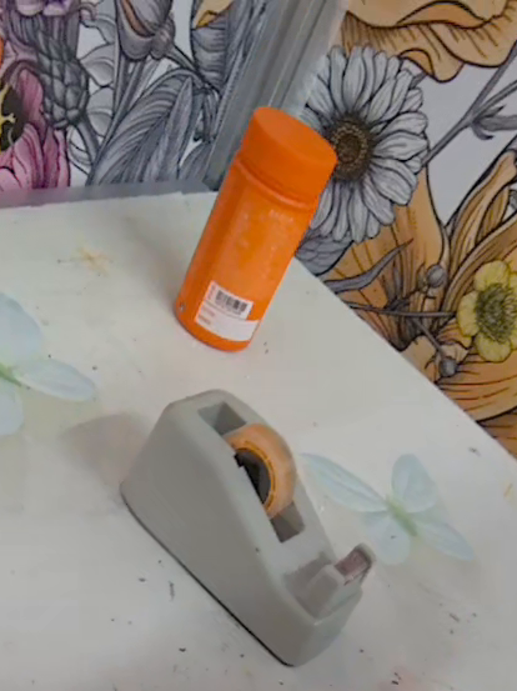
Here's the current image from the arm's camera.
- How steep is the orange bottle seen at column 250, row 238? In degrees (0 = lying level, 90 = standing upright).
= 88°.
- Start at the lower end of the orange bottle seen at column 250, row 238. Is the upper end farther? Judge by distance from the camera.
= No.
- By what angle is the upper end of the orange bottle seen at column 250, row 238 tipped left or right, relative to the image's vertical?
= Right by 24°.
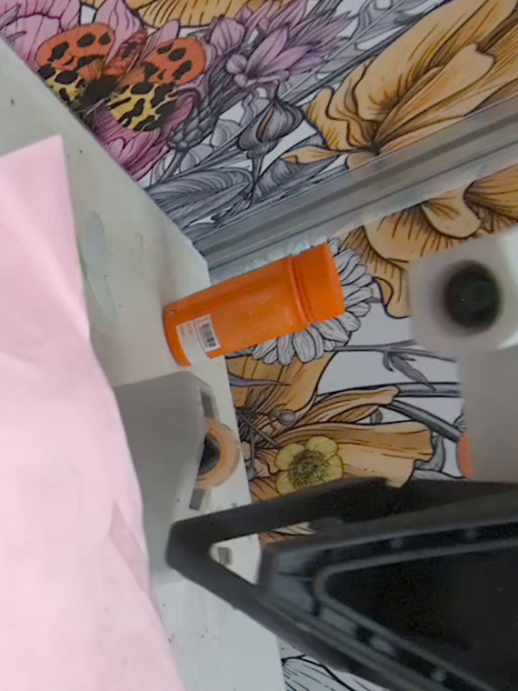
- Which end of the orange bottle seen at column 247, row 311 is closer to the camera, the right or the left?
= Right.
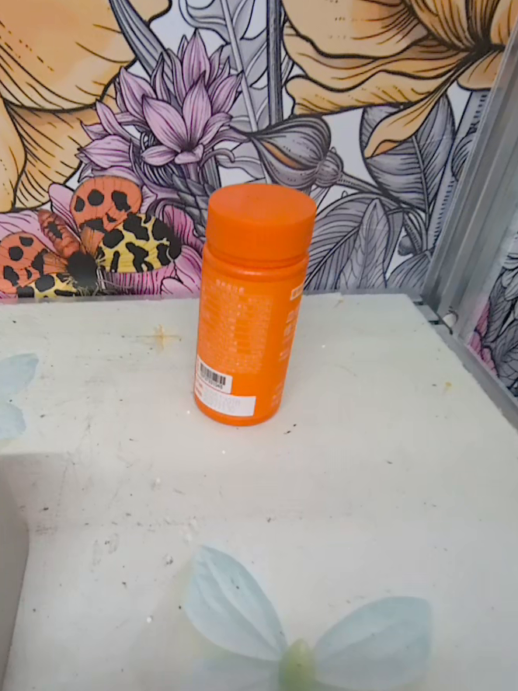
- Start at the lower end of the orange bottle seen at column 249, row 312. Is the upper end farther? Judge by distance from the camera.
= No.
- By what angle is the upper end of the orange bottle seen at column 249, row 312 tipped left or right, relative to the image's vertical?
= Right by 5°.
